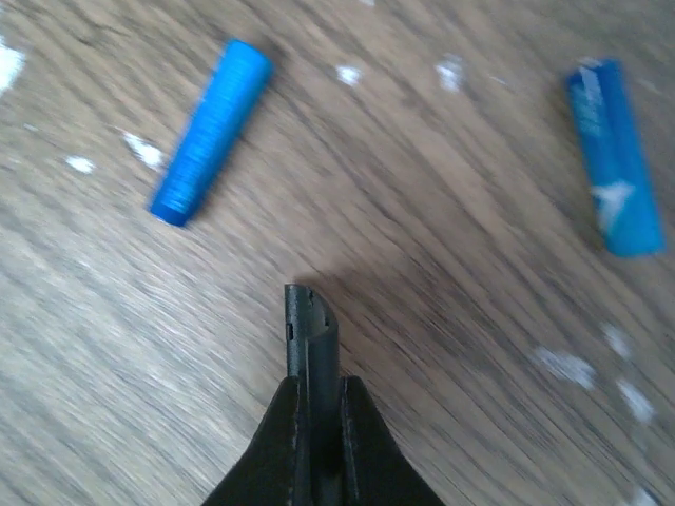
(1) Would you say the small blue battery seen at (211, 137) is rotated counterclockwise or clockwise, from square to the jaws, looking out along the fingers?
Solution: Clockwise
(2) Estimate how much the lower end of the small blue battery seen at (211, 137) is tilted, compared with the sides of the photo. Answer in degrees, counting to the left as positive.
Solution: 27
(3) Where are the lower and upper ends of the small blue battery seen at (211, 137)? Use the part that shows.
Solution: (168, 222) and (256, 49)
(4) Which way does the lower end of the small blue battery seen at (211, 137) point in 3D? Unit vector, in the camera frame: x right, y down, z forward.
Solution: (-0.49, 0.87, 0.11)
